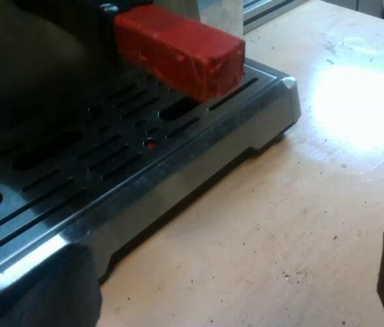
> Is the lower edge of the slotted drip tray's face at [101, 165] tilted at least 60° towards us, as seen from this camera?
Nope.
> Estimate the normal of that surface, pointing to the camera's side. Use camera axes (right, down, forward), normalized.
[-0.07, -0.75, -0.66]
